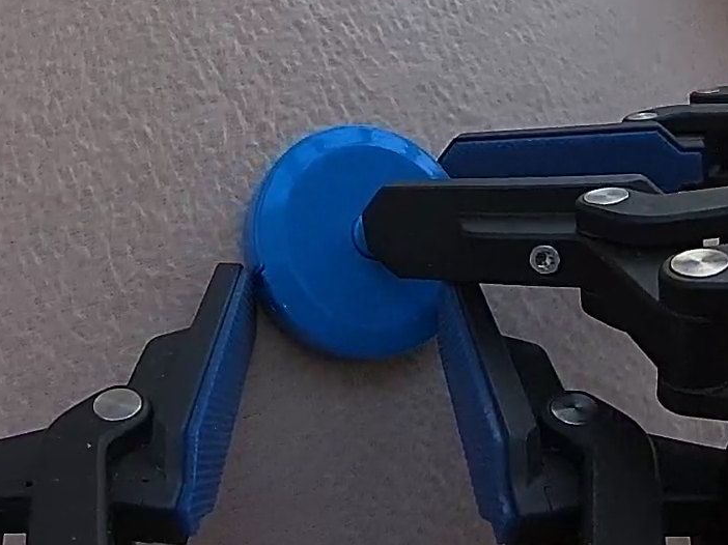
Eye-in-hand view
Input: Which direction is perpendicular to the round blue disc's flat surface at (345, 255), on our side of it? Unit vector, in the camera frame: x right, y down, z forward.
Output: [0.37, -0.14, -0.92]
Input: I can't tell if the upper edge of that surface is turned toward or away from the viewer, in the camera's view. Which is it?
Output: Away from the viewer.
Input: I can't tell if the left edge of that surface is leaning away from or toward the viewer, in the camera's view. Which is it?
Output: Toward the viewer.
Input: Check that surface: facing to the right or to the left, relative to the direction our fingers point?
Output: To the right.
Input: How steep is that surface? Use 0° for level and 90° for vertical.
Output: 4°.
